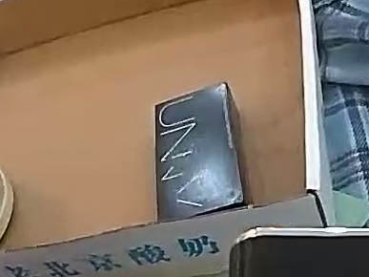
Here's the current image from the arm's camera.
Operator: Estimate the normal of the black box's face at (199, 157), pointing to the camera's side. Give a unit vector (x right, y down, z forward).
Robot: x=-0.36, y=-0.66, z=-0.66
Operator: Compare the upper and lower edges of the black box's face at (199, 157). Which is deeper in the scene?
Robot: upper
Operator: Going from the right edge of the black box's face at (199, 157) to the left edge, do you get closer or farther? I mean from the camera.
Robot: farther
